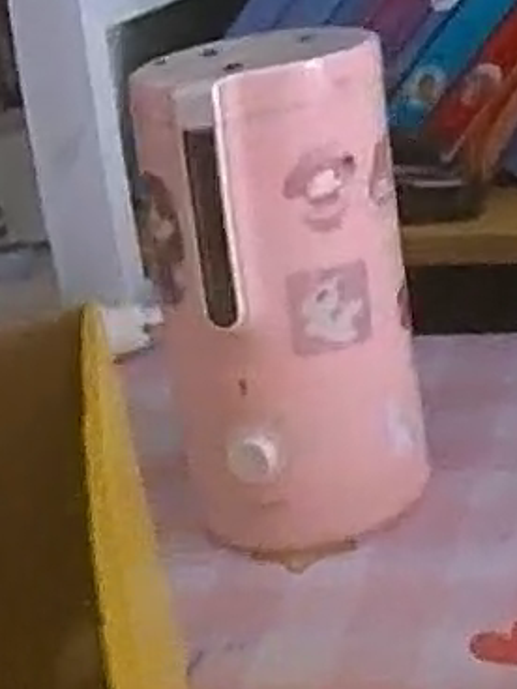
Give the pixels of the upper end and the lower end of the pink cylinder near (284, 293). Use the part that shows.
(251, 36) and (327, 551)
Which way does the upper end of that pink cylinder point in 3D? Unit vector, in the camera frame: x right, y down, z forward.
x=-0.17, y=-0.92, z=-0.34
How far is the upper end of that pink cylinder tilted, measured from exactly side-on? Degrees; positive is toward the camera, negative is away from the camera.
19
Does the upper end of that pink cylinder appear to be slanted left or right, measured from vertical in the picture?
left
